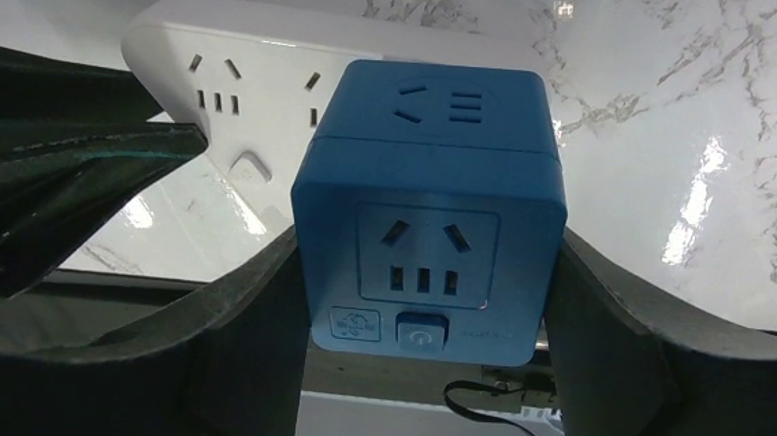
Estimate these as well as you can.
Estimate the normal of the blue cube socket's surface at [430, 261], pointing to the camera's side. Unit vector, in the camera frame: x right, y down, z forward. [-0.13, 0.63, -0.76]
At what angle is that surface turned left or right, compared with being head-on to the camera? 5 degrees left
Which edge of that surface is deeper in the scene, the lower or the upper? Lower
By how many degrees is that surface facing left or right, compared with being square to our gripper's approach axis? 4 degrees left
